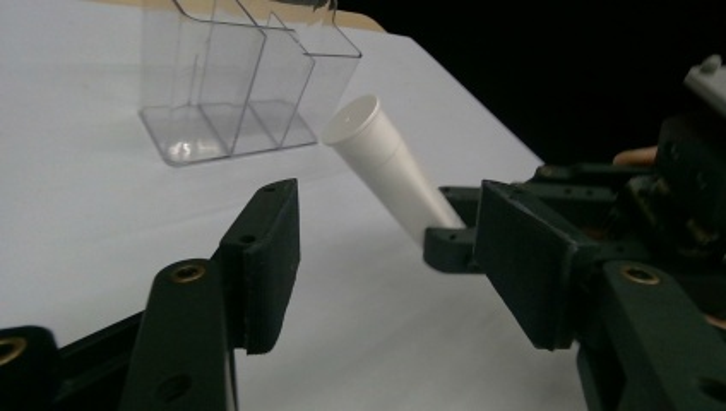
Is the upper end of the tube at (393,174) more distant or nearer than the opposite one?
nearer

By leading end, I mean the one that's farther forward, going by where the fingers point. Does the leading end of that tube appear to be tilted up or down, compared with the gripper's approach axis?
down

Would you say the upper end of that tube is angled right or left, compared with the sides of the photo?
left

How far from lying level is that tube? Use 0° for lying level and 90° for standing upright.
31 degrees

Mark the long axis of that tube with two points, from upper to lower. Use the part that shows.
(341,108) and (445,240)

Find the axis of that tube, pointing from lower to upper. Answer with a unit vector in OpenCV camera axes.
[-0.55, -0.60, -0.58]

